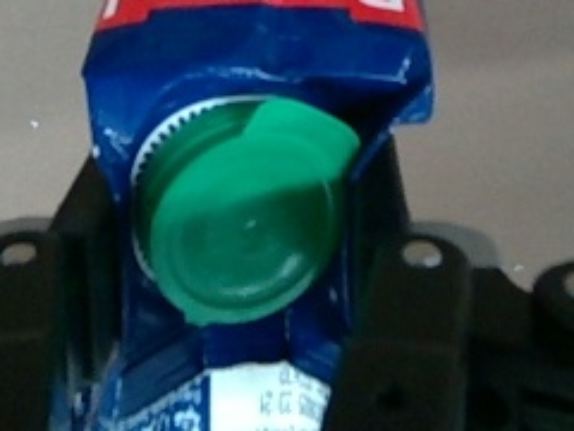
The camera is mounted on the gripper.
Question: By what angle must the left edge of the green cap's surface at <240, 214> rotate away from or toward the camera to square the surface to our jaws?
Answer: Turn it away from the camera by 8°.

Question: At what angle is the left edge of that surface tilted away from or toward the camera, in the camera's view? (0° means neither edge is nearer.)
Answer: Toward by 5°.

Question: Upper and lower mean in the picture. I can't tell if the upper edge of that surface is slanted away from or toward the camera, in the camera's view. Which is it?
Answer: Toward.

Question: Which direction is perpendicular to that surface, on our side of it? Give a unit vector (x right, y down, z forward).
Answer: x=0.13, y=0.42, z=-0.90

